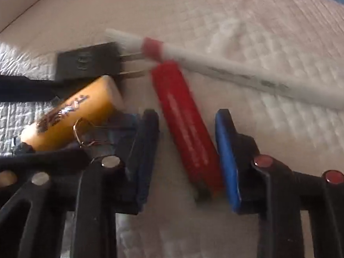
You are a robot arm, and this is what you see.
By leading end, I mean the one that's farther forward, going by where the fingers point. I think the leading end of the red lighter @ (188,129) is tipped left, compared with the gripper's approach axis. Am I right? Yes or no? Yes.
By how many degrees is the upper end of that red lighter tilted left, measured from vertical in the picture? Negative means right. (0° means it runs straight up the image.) 22
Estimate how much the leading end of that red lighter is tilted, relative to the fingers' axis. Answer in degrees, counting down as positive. -37
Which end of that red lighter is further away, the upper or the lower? The upper end.
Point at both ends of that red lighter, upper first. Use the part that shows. (162,62) and (215,195)
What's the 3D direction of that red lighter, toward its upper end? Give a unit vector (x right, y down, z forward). (-0.32, -0.88, 0.34)
